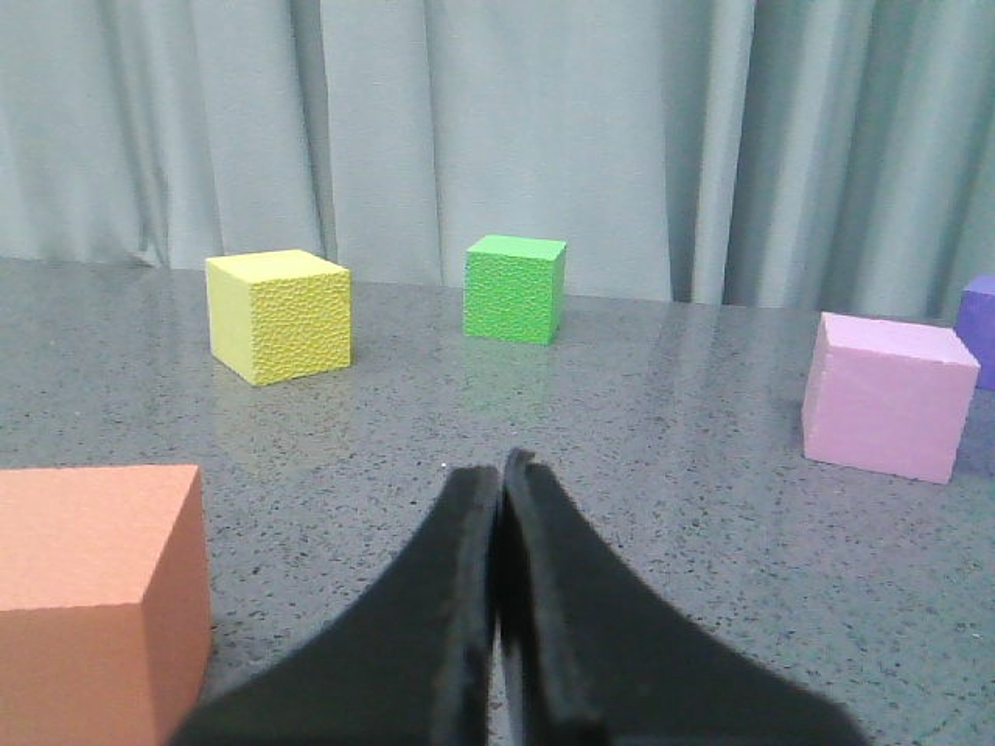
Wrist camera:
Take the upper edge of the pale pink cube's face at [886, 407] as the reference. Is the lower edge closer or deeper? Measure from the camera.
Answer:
Deeper.
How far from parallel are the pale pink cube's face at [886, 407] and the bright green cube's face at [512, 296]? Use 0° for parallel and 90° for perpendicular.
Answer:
8°.
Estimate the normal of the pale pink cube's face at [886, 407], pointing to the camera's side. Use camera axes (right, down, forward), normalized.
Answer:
x=-0.35, y=0.32, z=-0.88
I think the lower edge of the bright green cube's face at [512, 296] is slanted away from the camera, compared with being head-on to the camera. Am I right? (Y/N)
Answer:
Y
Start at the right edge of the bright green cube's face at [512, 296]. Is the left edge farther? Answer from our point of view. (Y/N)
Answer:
Y
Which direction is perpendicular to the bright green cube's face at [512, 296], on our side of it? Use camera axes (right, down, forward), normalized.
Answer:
x=-0.22, y=0.36, z=-0.91
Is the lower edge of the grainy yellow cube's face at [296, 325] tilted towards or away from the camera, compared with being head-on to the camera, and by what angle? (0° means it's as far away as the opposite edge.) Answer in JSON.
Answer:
{"direction": "away", "degrees": 17}
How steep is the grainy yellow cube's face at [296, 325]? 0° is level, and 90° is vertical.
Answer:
90°.
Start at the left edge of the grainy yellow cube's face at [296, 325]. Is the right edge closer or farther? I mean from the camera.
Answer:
Farther.
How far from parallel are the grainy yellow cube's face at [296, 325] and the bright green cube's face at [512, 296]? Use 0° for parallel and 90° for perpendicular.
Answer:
52°.
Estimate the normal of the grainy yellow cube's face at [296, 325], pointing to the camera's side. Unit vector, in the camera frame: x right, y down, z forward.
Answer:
x=0.63, y=0.31, z=-0.71
